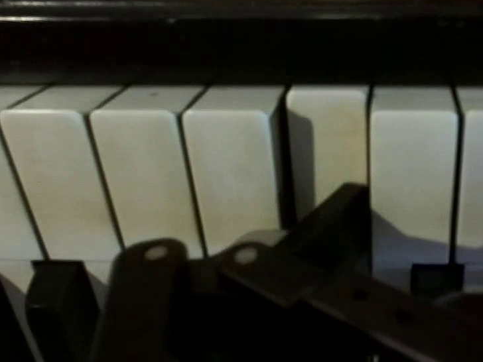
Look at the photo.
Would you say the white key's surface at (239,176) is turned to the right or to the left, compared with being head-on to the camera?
Left
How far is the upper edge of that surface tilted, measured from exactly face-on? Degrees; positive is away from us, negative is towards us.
-31
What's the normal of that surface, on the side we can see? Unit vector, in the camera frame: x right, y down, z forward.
[-0.26, 0.51, -0.82]
